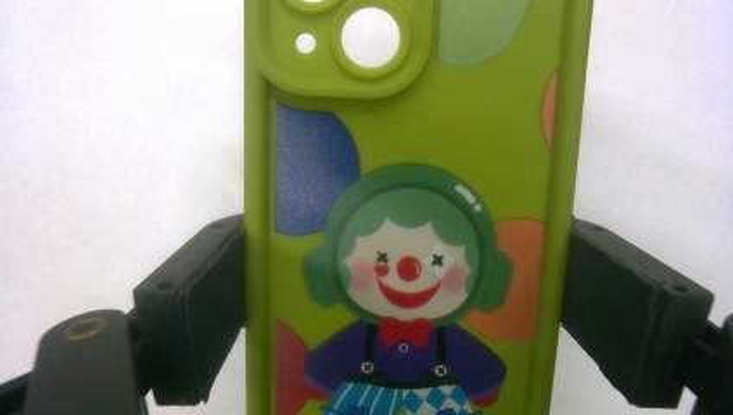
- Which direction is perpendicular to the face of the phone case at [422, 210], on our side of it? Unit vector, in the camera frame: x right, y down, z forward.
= x=-0.02, y=0.13, z=-0.99
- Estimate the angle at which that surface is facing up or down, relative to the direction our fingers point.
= up by 10°
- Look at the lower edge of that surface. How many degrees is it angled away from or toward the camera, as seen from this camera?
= away by 8°
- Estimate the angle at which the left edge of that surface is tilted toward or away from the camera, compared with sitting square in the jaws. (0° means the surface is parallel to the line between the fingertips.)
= away by 1°
